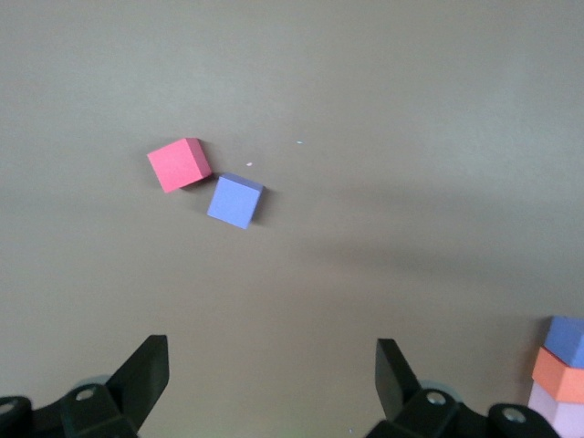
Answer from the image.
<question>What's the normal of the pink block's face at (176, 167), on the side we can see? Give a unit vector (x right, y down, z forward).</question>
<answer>x=-0.06, y=0.20, z=-0.98</answer>
